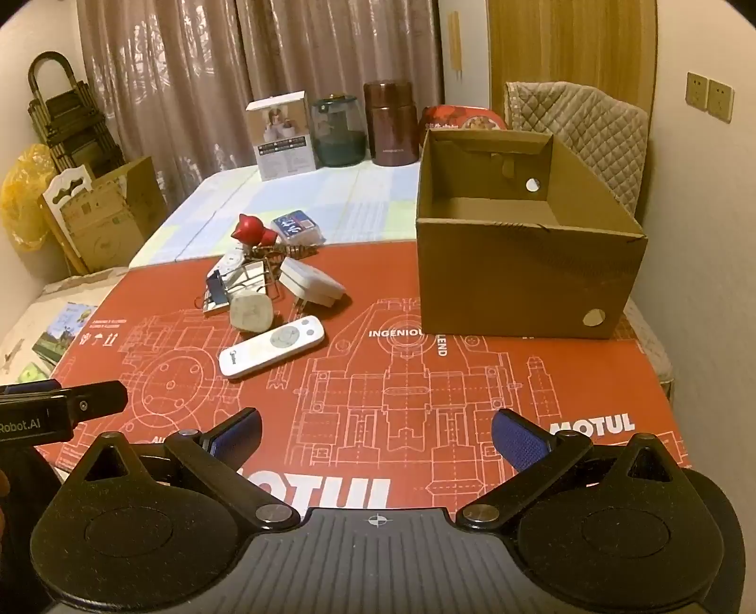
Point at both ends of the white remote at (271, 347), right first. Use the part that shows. (322, 326) and (219, 369)
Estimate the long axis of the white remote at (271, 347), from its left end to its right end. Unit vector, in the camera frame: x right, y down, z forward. (0.89, -0.36, 0.29)
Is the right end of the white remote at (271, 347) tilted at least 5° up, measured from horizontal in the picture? yes
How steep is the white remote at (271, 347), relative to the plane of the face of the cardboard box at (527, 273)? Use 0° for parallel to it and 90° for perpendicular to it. 37°
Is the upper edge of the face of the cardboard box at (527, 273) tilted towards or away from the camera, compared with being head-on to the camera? towards
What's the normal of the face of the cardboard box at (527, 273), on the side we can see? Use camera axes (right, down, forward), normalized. (-0.16, 0.69, -0.70)
